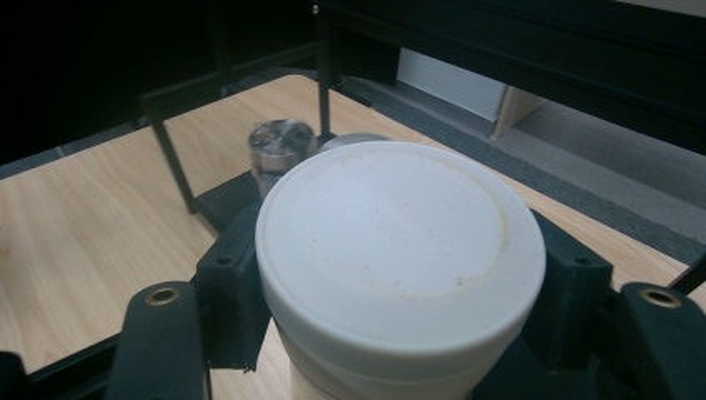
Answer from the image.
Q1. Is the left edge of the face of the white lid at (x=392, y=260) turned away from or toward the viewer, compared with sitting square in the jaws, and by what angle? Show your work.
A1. Normal (right, down, forward): (0.01, -0.74, -0.67)
Line between the fingertips: (1.00, 0.01, 0.01)
Result: 0°.

